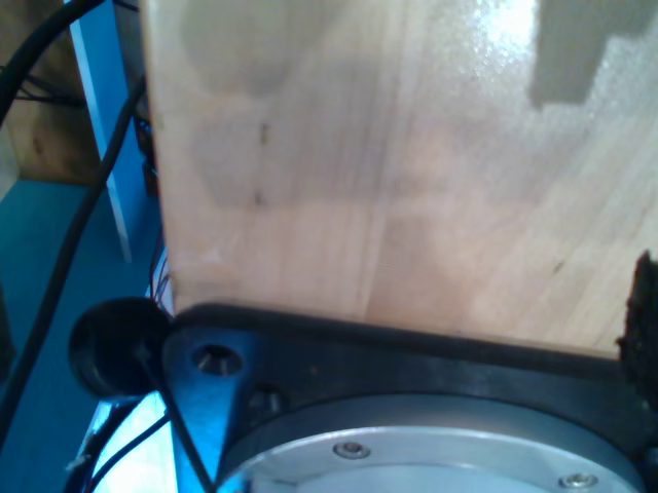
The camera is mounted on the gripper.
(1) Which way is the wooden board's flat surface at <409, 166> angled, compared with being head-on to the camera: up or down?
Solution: Down.
